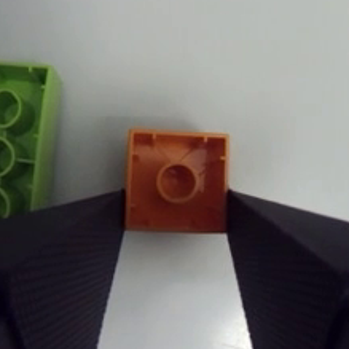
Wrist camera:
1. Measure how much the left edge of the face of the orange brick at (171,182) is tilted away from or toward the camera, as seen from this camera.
1° toward
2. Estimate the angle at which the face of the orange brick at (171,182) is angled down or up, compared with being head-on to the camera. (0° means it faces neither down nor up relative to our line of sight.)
6° up
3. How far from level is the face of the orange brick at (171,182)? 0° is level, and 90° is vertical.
6°
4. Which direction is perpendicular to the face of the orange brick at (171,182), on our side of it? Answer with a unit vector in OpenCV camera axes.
x=0.03, y=-0.12, z=-0.99
